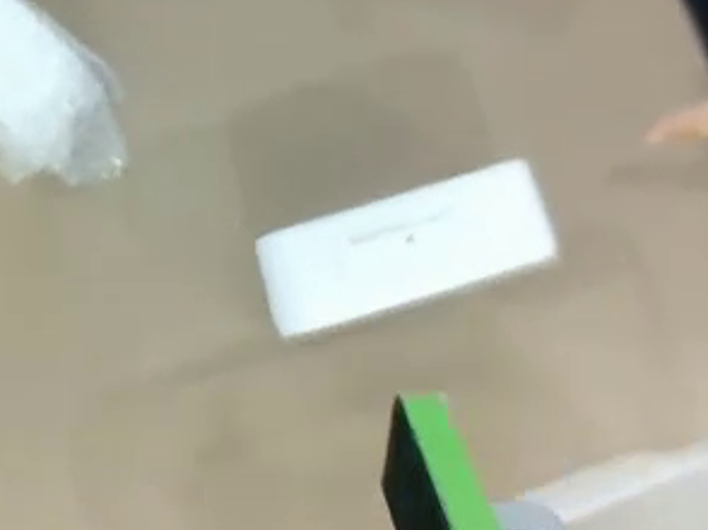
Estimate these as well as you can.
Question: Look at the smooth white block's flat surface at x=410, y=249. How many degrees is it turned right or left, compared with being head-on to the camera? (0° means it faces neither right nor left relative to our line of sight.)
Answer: 10 deg right.

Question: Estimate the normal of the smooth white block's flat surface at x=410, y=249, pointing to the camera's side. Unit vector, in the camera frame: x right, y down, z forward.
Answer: x=0.11, y=-0.01, z=-0.99

